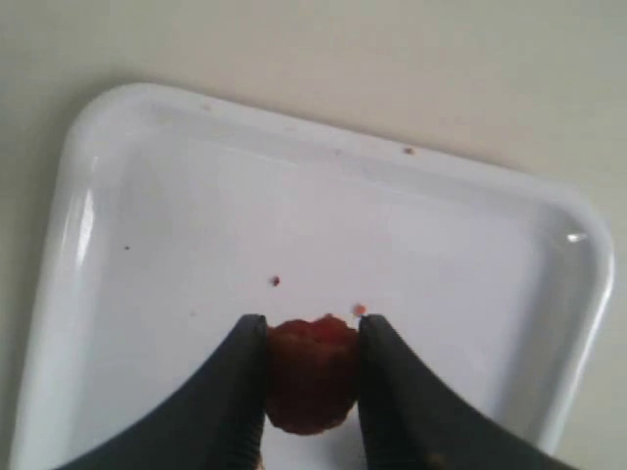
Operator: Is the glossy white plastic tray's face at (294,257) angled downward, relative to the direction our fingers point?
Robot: no
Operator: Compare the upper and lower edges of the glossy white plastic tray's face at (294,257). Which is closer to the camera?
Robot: the upper edge
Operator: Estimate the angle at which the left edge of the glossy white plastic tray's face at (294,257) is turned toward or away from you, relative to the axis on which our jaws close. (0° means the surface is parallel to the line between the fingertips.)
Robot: 8 degrees away from me
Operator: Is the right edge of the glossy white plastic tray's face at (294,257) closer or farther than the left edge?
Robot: closer
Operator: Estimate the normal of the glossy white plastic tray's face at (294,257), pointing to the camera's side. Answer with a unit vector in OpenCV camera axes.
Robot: (-0.11, 0.16, -0.98)
